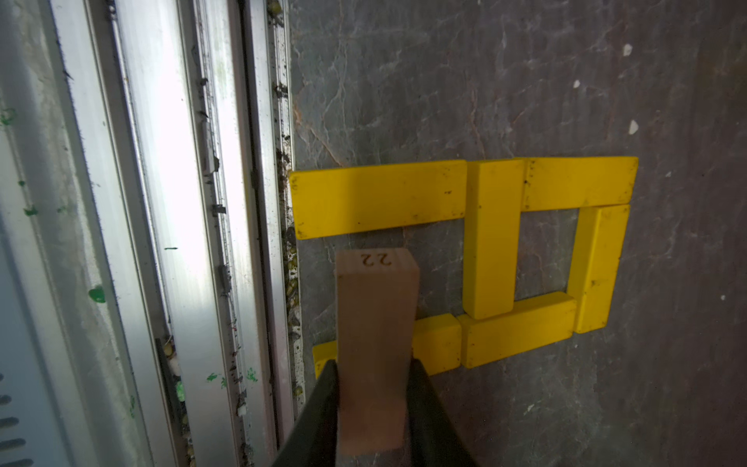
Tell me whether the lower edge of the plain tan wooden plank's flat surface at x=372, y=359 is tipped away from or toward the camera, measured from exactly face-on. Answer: Away
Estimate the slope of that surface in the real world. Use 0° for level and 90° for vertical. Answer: 10°
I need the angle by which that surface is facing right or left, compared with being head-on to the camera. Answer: 11° right
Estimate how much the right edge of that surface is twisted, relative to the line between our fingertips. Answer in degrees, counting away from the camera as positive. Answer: 8
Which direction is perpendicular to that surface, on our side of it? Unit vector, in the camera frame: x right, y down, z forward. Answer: [0.15, 0.31, -0.94]
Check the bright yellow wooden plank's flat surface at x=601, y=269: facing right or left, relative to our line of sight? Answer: Right
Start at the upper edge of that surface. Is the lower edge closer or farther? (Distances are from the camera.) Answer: Farther
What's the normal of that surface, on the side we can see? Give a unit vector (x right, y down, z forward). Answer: [0.28, 0.24, -0.93]
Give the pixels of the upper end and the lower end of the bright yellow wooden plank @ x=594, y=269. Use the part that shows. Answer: x=601, y=203 and x=587, y=335
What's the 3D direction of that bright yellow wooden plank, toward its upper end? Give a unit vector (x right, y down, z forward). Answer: [-0.09, -0.96, -0.25]
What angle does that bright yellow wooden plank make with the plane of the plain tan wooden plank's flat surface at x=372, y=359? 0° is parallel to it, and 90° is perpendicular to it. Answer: 4°
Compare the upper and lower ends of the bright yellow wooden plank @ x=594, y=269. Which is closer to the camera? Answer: Upper
